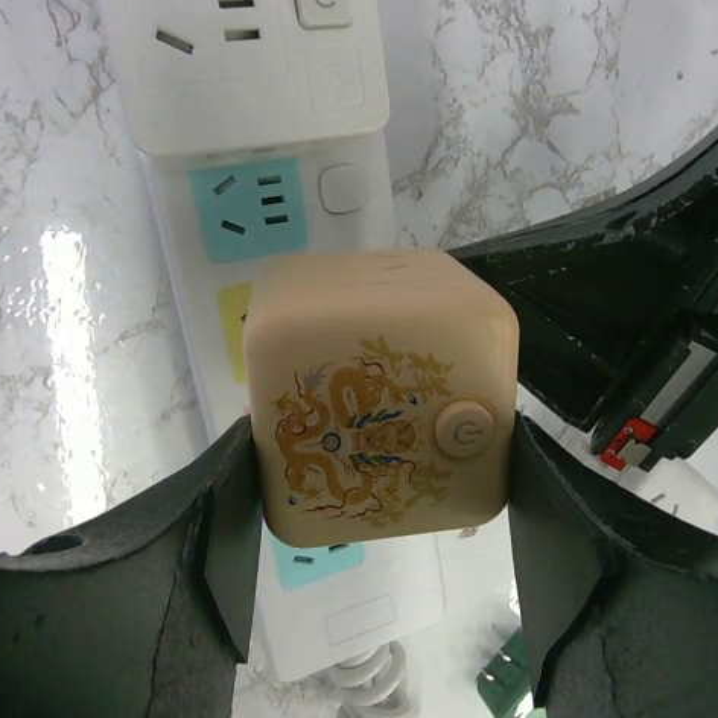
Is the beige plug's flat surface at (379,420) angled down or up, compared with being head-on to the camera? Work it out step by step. Normal (right, down, forward): [0.10, 0.28, -0.95]
Result: down
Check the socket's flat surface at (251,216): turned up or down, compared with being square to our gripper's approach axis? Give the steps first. Normal (right, down, forward): [0.30, 0.24, -0.92]
Fingers: [0.04, -0.77, 0.63]
Result: up
